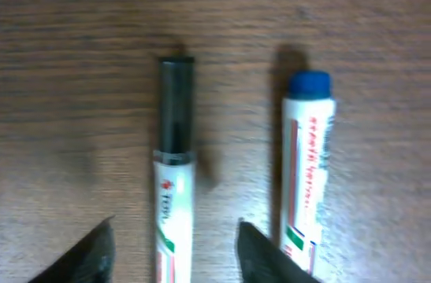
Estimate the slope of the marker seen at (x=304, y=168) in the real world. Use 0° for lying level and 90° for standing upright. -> 0 deg
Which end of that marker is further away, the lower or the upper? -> Lower
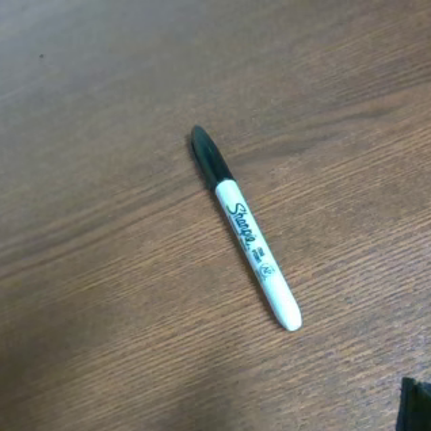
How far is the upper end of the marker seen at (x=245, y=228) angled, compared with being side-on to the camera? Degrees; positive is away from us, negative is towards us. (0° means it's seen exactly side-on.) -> 35
